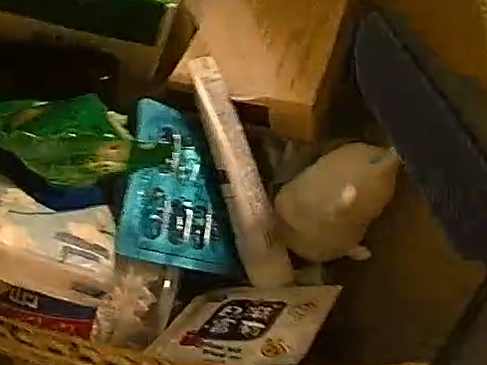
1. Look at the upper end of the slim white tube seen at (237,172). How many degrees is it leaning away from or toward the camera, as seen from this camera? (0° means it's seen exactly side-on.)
5 degrees toward
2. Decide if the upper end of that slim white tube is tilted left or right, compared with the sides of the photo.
left
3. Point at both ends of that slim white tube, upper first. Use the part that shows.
(201,55) and (273,288)
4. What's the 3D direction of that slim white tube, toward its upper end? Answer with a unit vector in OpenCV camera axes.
(-0.30, -0.95, -0.11)
